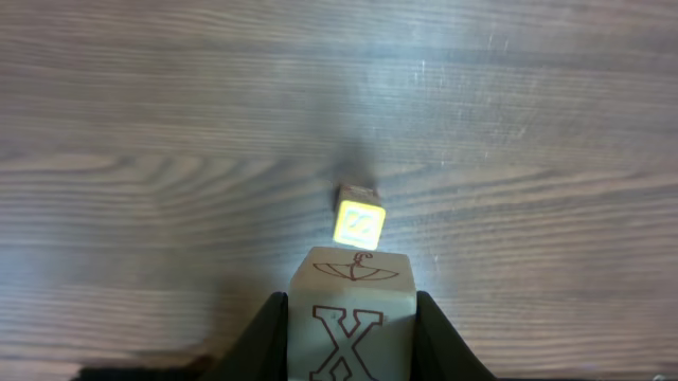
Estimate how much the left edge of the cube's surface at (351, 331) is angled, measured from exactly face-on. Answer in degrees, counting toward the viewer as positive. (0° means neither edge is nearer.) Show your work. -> Normal (right, down, forward): x=-0.05, y=0.10, z=-0.99
Result: -1
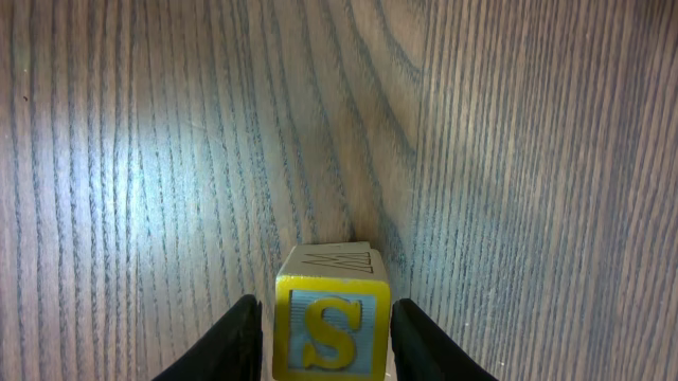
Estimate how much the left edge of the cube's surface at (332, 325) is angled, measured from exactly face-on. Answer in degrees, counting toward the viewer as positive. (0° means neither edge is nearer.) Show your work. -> Normal (right, down, forward): x=0.01, y=-0.05, z=-1.00
Result: -1
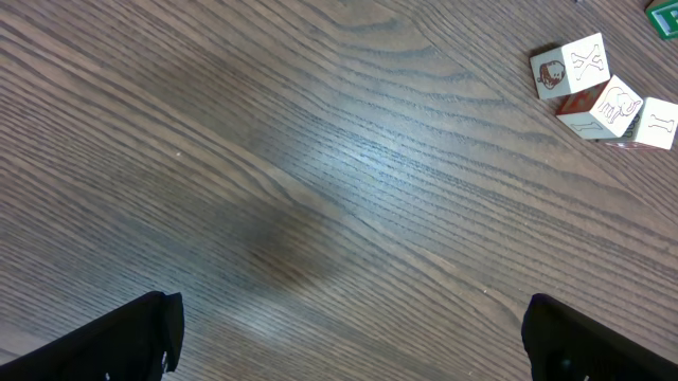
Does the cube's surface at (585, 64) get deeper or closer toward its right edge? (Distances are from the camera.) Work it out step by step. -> Normal (right, down, forward): x=0.14, y=0.14, z=-0.98
Result: Deeper.
